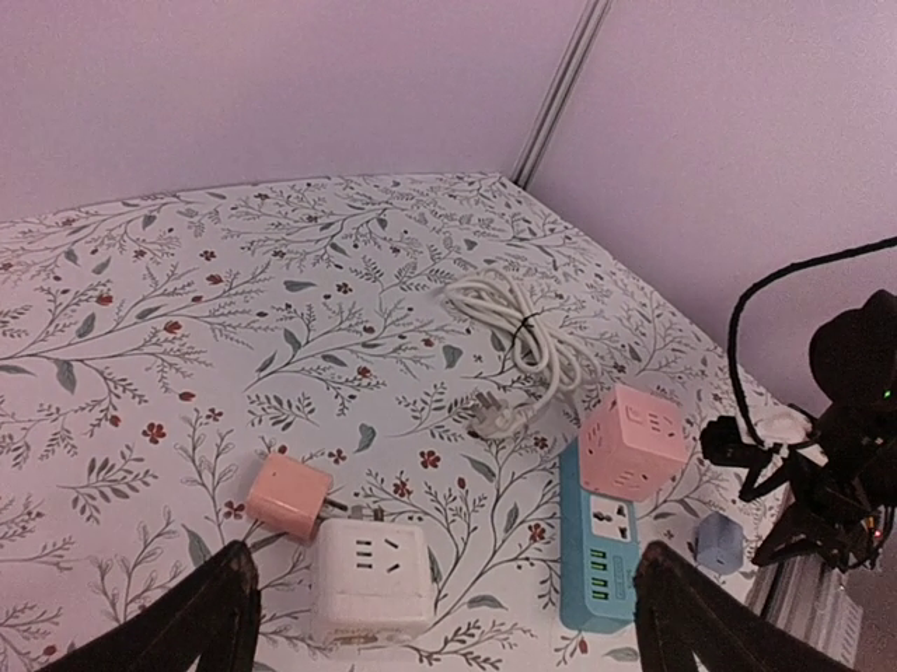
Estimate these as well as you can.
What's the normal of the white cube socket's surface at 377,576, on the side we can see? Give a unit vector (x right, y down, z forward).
x=0.33, y=-0.72, z=-0.62
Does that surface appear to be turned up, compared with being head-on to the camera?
Yep
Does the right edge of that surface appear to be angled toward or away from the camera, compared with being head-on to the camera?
Away
